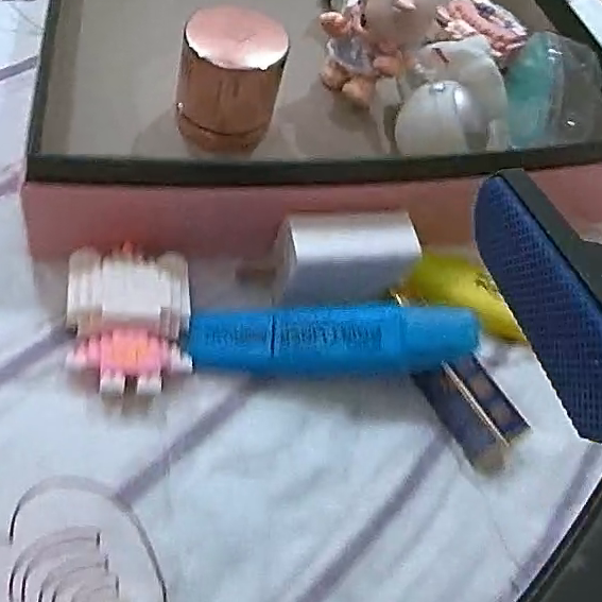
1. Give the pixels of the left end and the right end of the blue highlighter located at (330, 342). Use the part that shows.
(181, 339) and (478, 334)
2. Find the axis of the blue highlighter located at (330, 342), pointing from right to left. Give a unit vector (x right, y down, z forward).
(-1.00, -0.01, 0.04)
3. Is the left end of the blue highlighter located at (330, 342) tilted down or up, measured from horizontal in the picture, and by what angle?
down by 1°
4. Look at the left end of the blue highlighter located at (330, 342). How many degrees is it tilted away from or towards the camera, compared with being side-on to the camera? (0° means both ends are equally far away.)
0°
